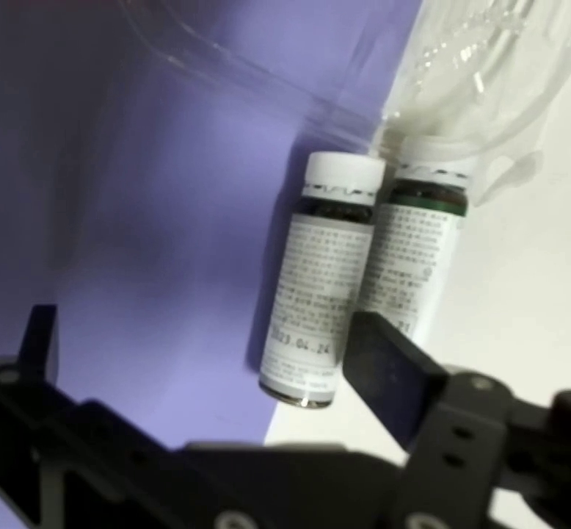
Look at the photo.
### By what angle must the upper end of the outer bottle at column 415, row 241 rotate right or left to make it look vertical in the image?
turn it 15° left

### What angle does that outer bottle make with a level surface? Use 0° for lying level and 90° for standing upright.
3°

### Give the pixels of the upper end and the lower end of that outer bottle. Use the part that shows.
column 442, row 137 and column 390, row 338

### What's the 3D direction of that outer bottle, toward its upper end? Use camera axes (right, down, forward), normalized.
x=0.22, y=-0.98, z=-0.02

